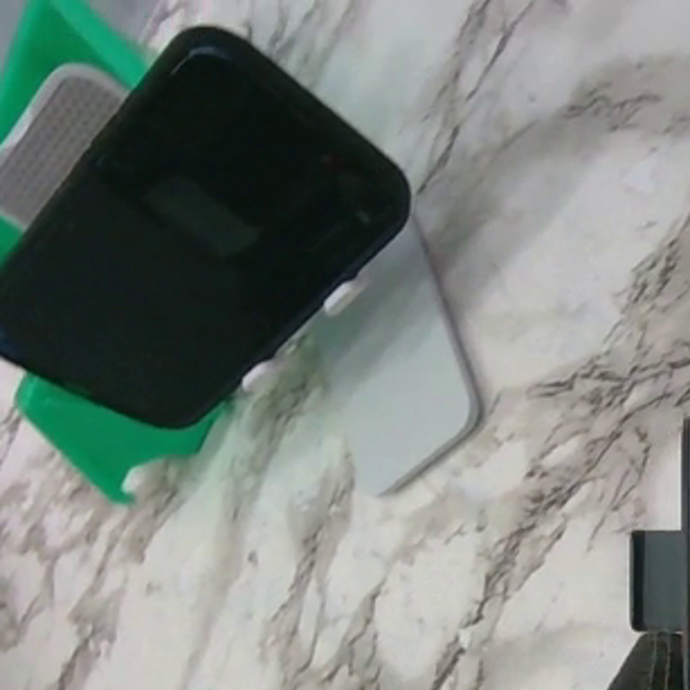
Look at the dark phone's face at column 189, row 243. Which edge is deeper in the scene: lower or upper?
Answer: lower
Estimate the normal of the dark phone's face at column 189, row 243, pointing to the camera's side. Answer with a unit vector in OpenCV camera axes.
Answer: (-0.13, 0.66, -0.74)
